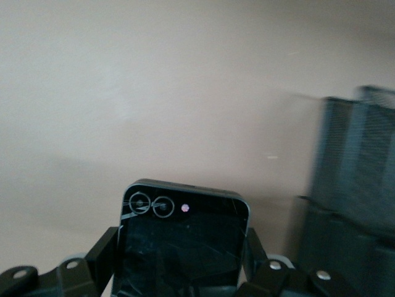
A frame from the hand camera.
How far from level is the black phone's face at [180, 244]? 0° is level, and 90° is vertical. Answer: 3°.
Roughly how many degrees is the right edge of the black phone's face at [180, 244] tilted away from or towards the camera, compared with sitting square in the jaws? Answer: Towards the camera by 1°.
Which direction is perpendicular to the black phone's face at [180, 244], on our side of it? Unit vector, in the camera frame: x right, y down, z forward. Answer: x=-0.01, y=0.04, z=-1.00
